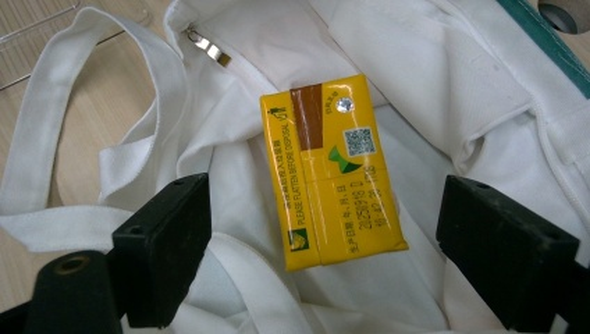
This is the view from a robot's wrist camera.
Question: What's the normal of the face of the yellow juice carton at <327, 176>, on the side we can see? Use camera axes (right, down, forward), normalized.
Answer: [-0.10, -0.22, -0.97]

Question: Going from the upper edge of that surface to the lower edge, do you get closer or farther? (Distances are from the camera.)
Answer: Closer

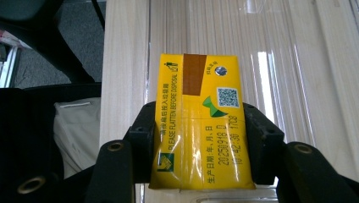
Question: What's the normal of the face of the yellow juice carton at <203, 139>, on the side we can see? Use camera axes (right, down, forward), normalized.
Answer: [0.03, -0.38, -0.93]

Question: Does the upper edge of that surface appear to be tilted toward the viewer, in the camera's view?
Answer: No

